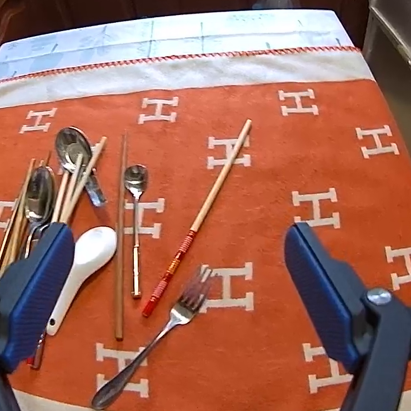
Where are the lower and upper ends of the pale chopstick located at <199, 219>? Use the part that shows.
<144, 316> and <251, 120>

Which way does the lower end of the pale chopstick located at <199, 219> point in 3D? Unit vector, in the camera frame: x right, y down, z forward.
x=-0.43, y=0.80, z=-0.42

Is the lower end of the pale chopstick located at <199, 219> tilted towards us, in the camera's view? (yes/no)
Yes

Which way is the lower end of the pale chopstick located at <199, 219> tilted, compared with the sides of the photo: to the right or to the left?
To the left

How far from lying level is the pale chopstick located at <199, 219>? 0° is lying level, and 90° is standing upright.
0 deg

